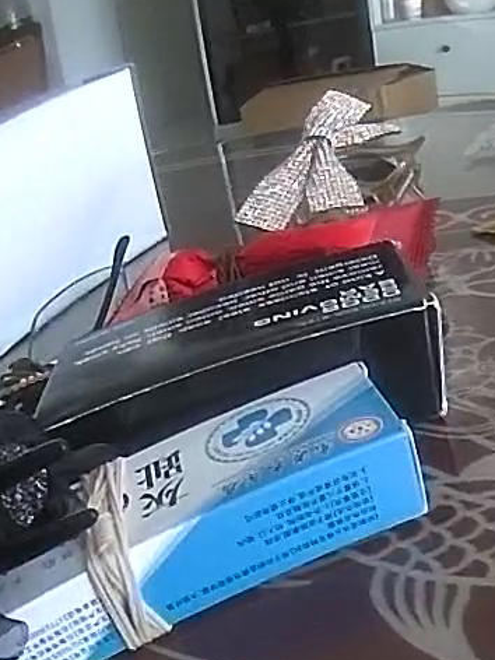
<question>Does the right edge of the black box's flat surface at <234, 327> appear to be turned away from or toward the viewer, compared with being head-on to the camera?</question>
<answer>toward</answer>
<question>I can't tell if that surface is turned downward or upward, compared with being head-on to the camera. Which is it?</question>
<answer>up</answer>
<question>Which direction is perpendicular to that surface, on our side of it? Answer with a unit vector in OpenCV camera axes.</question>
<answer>(-0.27, -0.89, -0.37)</answer>
